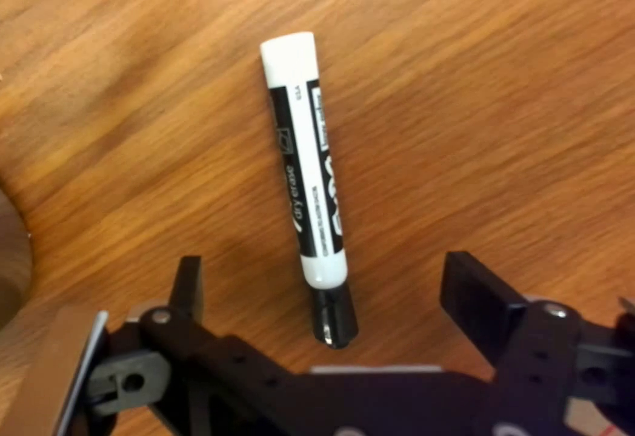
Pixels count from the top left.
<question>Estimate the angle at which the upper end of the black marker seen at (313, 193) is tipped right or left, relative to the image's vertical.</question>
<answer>Left by 10 degrees.</answer>
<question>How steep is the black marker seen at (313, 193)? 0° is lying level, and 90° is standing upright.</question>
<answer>1 degree.</answer>
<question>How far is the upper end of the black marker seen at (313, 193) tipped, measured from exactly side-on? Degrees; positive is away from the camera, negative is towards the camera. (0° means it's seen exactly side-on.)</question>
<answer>-17</answer>
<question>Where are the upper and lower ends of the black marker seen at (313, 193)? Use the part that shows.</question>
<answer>(285, 35) and (339, 348)</answer>
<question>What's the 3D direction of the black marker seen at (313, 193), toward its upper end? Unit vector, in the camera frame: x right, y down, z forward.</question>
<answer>x=-0.16, y=-0.94, z=-0.31</answer>
